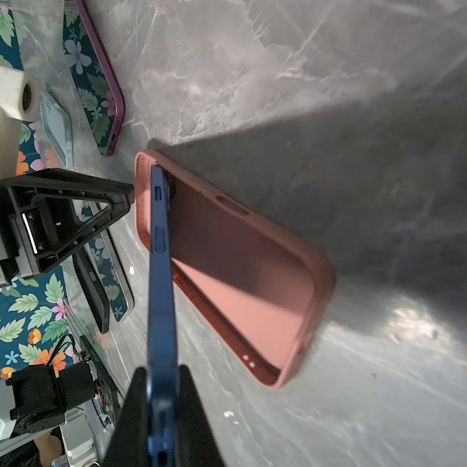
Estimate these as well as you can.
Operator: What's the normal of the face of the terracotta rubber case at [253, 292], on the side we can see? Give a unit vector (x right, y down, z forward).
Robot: [-0.71, 0.21, -0.67]
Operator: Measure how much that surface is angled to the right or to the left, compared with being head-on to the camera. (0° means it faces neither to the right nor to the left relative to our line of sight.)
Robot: Left by 45°.
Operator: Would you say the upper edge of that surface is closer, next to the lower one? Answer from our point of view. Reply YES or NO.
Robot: YES
